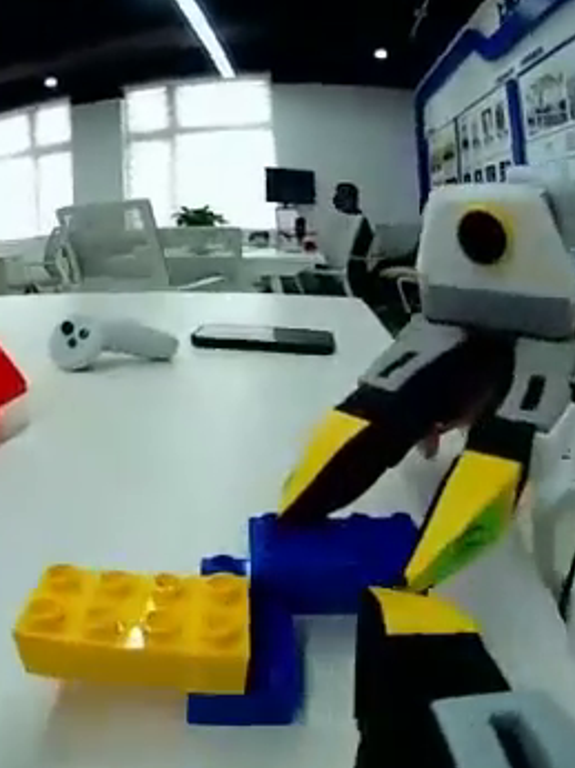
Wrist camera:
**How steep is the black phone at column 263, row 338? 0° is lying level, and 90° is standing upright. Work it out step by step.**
Ends: right column 334, row 343; left column 192, row 334
Axis, left to right (right, down, forward): (1.00, 0.07, 0.00)
Up: (0.06, -0.94, -0.33)
Result: 0°.

